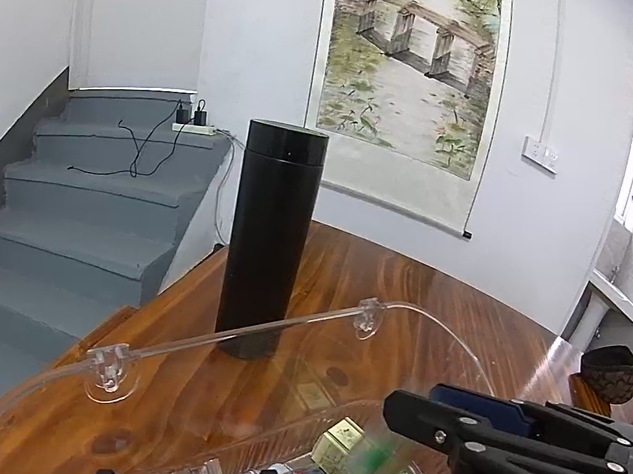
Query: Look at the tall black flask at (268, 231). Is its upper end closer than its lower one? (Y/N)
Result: Y
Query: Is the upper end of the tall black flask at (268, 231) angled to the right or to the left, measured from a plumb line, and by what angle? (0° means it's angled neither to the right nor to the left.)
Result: 1 deg to the right
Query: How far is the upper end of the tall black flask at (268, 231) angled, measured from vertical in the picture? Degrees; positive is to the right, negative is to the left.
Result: 13
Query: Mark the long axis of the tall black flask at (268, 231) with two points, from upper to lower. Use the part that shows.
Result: (291, 124) and (242, 337)
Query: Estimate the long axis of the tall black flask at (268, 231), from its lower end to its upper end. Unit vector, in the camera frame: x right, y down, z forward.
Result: x=0.28, y=-0.91, z=-0.30
